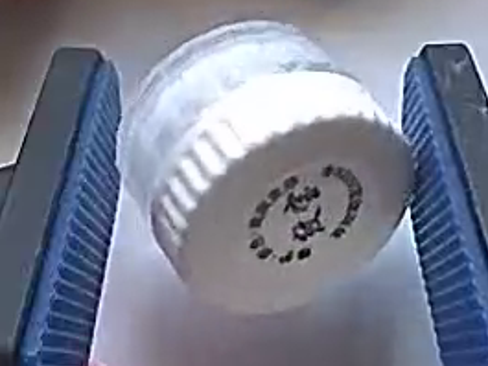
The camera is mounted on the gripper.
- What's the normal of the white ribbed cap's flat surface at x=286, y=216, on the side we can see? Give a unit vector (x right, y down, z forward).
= [0.33, 0.58, -0.75]
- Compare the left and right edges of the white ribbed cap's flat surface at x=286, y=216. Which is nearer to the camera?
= The left edge
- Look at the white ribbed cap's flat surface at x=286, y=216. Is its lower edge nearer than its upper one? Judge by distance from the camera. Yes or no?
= No
